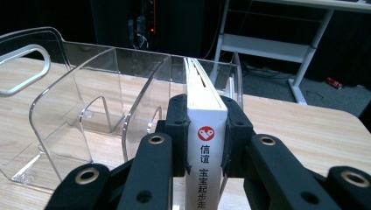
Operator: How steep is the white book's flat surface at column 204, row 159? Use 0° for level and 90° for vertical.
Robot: 73 degrees
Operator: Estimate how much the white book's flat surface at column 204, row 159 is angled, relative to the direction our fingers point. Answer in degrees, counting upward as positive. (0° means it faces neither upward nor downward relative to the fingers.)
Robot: 0
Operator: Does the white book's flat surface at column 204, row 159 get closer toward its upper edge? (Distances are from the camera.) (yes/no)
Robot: yes
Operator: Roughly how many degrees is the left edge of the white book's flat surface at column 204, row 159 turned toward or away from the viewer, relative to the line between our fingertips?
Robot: 1 degree toward
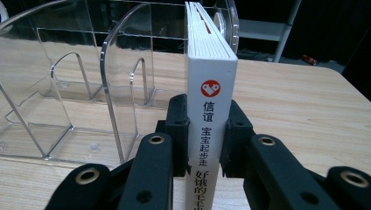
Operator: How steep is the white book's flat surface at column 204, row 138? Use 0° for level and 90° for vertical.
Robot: 79 degrees
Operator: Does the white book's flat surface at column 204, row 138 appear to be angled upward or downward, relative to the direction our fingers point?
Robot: down
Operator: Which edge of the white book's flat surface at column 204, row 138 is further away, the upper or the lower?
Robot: lower
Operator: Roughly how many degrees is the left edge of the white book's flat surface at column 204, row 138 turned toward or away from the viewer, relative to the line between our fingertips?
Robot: 0 degrees
